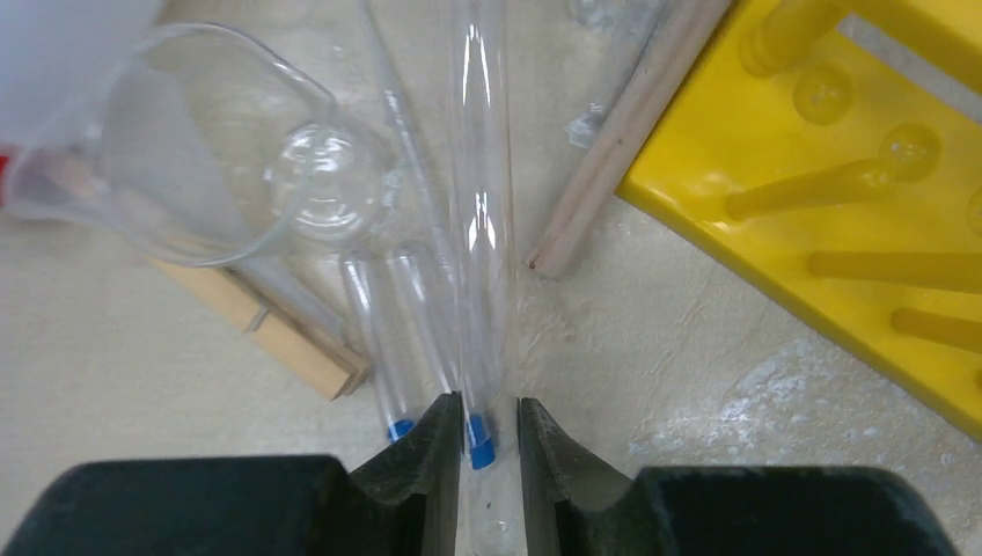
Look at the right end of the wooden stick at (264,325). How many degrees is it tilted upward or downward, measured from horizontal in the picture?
down by 36°
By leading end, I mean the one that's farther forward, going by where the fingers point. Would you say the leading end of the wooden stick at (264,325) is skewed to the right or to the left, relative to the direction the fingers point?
left
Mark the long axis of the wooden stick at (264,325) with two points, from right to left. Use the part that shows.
(354,390) and (163,252)
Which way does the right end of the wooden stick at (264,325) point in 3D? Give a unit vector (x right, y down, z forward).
x=0.82, y=0.57, z=-0.05
